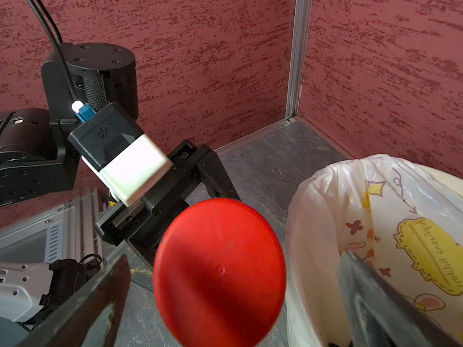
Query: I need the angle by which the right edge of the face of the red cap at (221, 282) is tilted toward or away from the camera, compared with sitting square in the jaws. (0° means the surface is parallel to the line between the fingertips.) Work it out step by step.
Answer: Normal (right, down, forward): [0.07, -0.16, -0.99]
Line between the fingertips: [1.00, 0.01, -0.01]
Result: Away from the camera by 4°.
